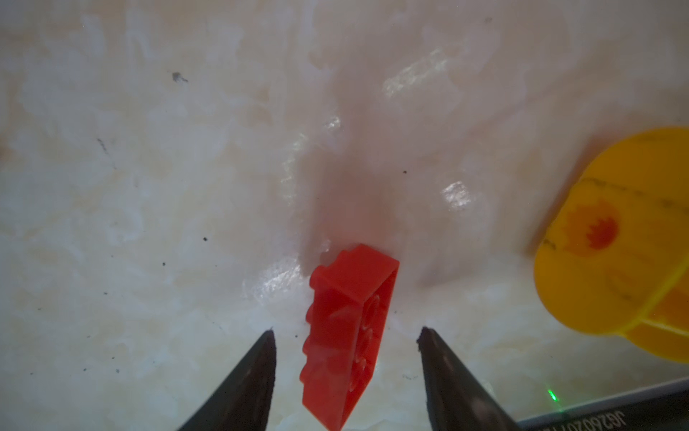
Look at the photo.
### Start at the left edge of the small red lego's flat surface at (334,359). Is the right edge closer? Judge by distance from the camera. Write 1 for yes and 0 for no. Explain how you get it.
Normal (right, down, forward): [-0.47, 0.23, -0.85]
Result: 1

